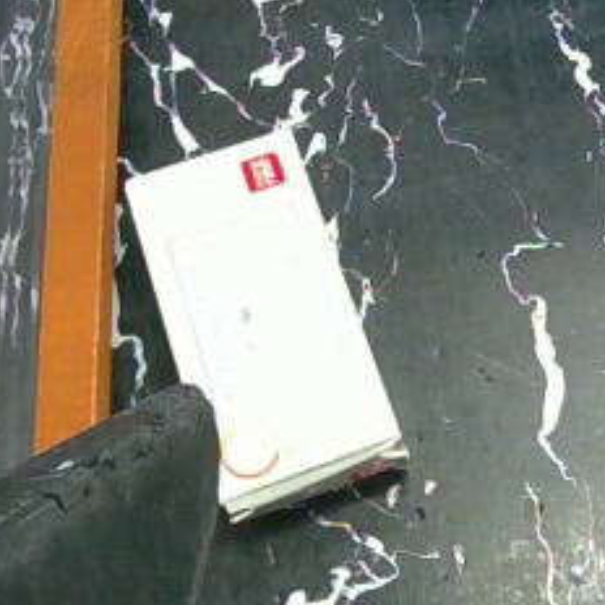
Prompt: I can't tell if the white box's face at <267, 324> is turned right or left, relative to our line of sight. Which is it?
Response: Left

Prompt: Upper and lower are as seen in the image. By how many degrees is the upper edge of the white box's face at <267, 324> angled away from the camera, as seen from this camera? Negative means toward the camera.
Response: 21

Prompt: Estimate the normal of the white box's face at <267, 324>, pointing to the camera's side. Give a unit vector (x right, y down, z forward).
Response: x=-0.17, y=-0.36, z=-0.92

